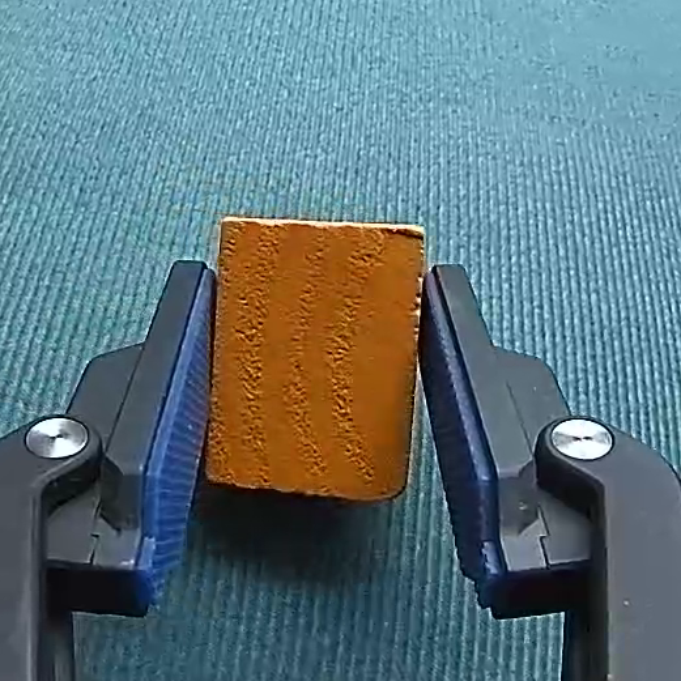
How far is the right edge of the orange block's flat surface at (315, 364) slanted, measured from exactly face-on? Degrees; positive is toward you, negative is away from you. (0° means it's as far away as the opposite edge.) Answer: 3
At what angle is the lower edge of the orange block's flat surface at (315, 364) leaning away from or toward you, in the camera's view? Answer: Away by 8°
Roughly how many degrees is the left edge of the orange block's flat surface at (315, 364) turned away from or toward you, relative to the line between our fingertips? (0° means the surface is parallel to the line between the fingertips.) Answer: Away by 4°
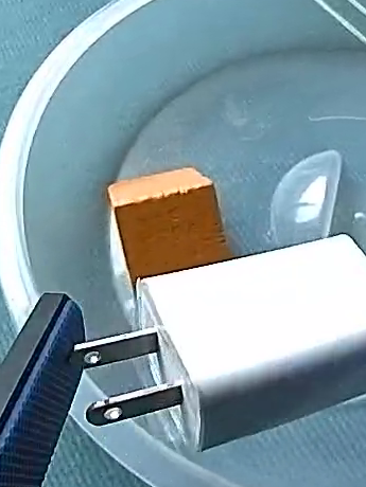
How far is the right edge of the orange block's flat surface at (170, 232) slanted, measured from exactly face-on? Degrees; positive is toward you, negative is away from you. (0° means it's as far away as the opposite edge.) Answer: -6
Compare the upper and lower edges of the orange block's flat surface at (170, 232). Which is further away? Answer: Lower
